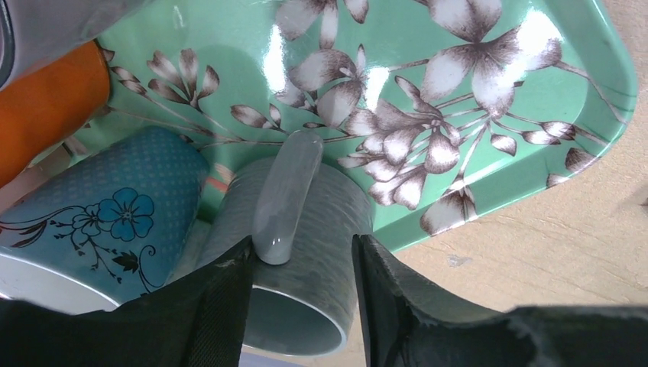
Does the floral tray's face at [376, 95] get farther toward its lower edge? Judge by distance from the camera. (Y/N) Y
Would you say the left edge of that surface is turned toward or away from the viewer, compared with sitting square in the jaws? away from the viewer
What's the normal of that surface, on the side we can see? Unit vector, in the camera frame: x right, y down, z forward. [-0.20, 0.68, -0.70]
